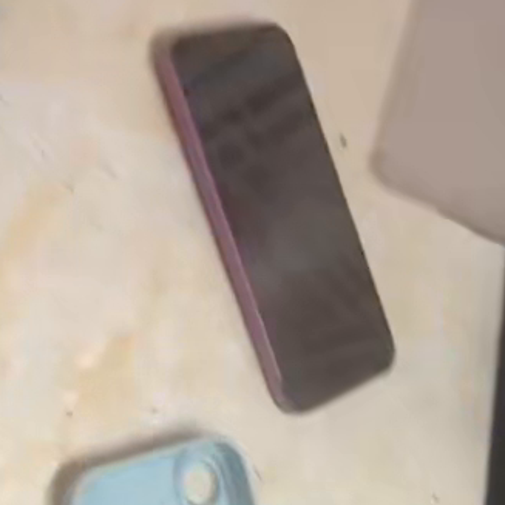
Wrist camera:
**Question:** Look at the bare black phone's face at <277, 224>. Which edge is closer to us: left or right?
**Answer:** The left edge

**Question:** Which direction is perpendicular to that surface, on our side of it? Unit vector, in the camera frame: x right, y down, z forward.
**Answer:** x=0.63, y=-0.26, z=-0.73

